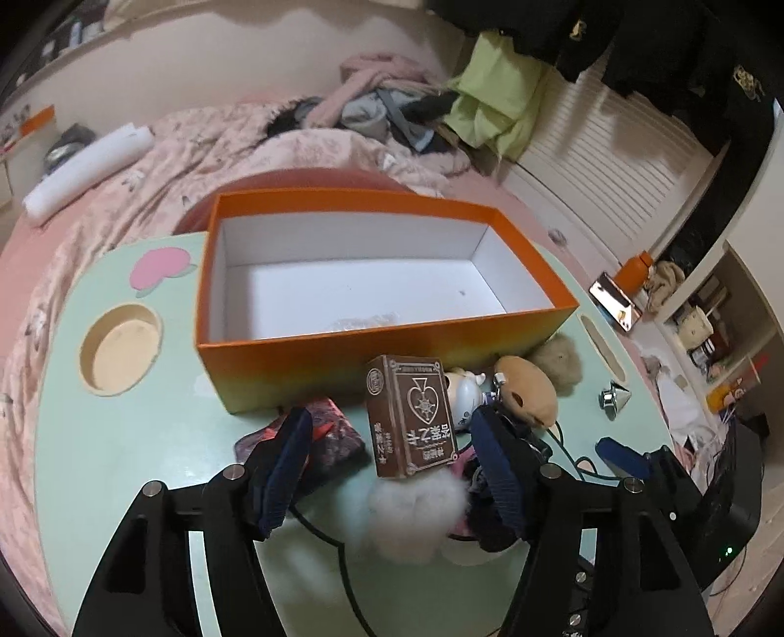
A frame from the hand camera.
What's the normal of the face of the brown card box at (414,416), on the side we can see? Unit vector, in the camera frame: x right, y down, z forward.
[0.55, -0.40, -0.73]
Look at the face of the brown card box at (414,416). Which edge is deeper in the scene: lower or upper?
upper
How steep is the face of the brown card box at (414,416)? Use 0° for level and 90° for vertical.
22 degrees
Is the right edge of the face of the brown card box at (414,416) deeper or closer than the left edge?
deeper
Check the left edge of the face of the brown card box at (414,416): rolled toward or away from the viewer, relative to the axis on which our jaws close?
toward
